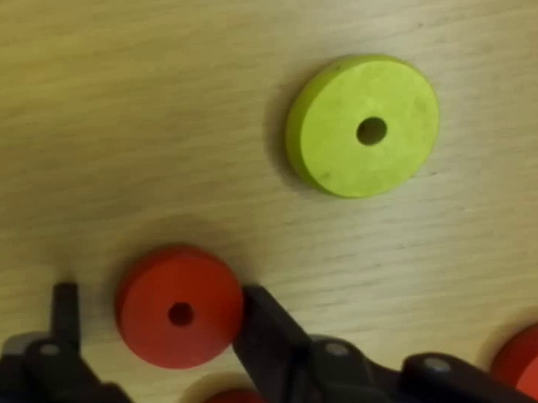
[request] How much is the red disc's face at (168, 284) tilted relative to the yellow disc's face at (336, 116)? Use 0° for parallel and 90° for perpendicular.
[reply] 4°
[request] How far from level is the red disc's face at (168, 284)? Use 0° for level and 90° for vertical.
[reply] 5°
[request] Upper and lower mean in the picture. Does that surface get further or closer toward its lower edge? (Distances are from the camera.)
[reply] Further
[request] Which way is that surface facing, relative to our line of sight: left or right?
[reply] Right
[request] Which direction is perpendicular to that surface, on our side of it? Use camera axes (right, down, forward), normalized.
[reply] [0.38, 0.19, -0.91]
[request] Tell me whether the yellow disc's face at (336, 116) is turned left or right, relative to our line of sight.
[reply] Right
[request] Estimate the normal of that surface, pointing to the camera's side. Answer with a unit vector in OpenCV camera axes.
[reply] [0.33, 0.25, -0.91]
